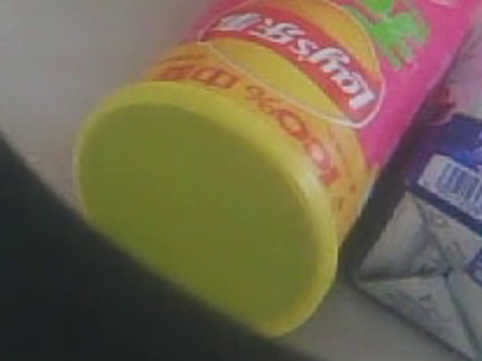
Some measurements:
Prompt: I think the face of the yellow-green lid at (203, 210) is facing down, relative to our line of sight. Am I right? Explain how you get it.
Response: Normal (right, down, forward): x=-0.39, y=0.54, z=-0.74
Result: Yes.

